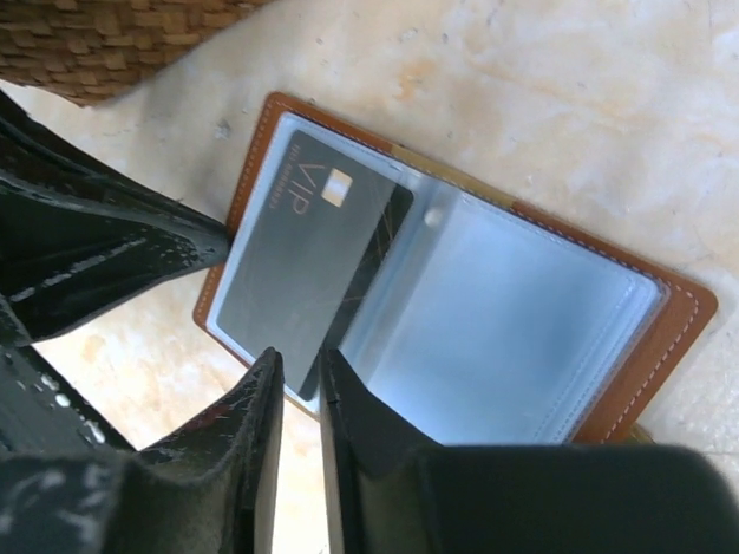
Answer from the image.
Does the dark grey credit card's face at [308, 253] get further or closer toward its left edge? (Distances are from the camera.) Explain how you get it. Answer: Normal (right, down, forward): (-0.45, 0.04, -0.89)
Result: Further.
